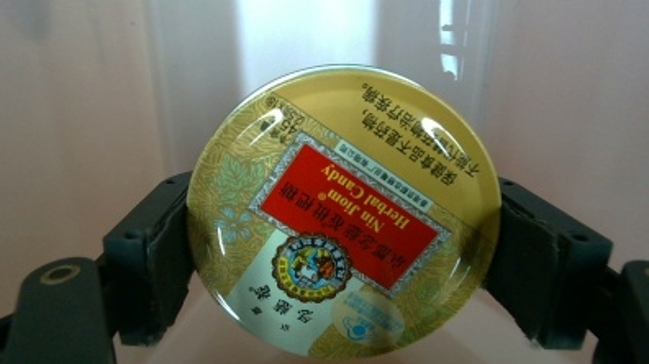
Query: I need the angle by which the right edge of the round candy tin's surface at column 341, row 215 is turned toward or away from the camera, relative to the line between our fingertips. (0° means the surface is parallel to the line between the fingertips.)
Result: toward by 1 degree
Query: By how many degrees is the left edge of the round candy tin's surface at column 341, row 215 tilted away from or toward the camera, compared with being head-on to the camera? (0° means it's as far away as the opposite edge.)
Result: toward by 6 degrees
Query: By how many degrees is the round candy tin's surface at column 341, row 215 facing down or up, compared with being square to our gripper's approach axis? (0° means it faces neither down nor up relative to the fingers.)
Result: up by 3 degrees
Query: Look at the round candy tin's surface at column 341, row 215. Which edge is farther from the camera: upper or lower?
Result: lower
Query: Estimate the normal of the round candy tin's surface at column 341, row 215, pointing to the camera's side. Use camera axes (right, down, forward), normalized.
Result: x=0.05, y=0.29, z=-0.96
